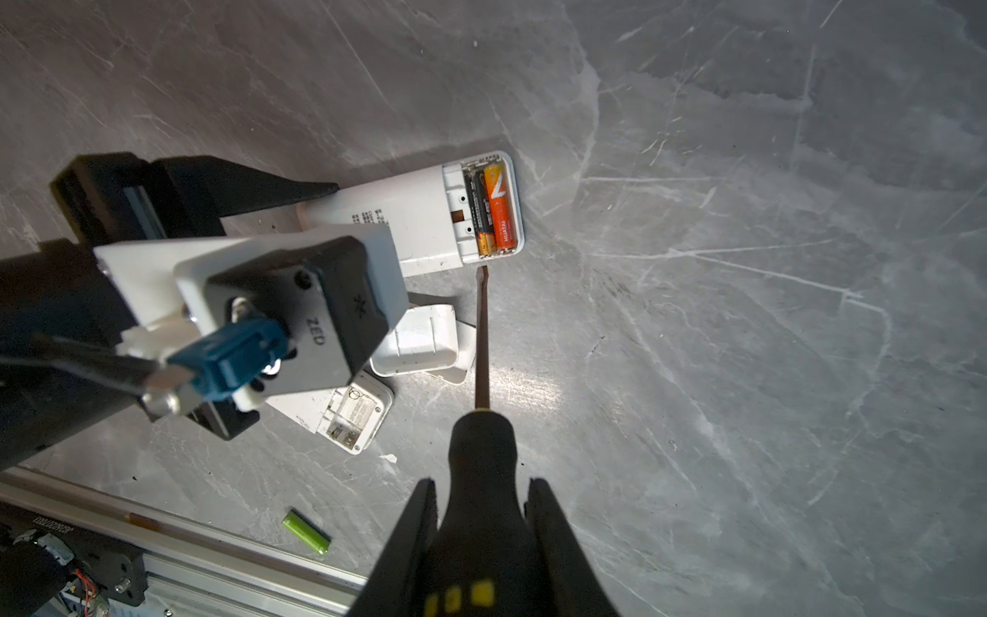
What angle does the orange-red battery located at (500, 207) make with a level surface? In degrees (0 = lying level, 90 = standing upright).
0°
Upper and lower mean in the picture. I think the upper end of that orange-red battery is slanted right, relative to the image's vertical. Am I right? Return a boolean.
False
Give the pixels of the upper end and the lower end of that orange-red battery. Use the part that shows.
(493, 163) and (506, 249)
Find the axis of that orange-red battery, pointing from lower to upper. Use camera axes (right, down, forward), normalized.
x=-0.17, y=-0.94, z=-0.28
